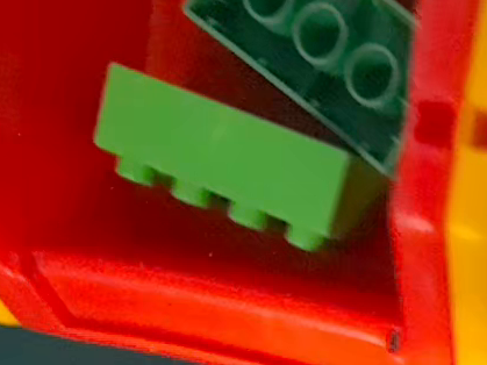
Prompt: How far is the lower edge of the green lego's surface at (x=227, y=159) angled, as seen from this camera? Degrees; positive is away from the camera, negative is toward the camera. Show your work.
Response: Normal (right, down, forward): (-0.38, 0.01, -0.93)
Result: -1

